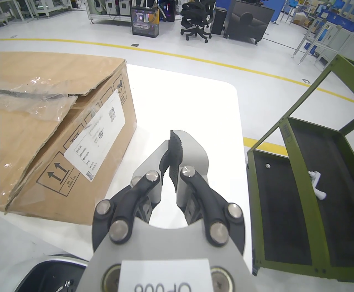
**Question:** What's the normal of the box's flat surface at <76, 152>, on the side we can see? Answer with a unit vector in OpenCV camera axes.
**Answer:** x=0.98, y=0.19, z=-0.04

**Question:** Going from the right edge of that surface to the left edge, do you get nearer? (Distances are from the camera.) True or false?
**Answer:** True

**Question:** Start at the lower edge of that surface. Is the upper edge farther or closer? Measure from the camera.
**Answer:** Closer

